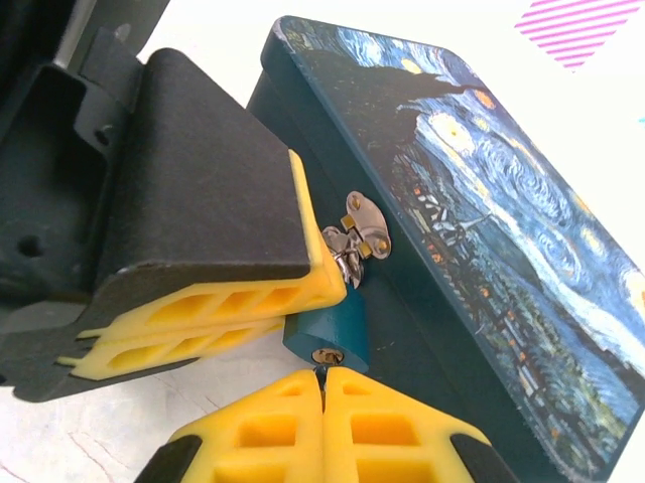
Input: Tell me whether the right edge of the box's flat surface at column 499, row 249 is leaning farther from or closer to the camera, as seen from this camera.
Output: Farther from the camera
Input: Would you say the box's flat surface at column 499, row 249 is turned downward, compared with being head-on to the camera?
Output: No
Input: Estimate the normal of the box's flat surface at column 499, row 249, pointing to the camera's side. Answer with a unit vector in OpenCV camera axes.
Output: [0.44, -0.51, -0.74]
